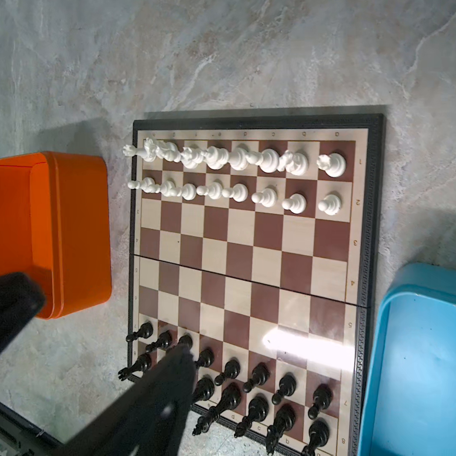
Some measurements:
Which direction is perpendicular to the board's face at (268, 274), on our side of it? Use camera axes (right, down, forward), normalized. (-0.66, 0.09, -0.75)
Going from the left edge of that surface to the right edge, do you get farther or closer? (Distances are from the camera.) closer
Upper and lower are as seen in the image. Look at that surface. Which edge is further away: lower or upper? lower
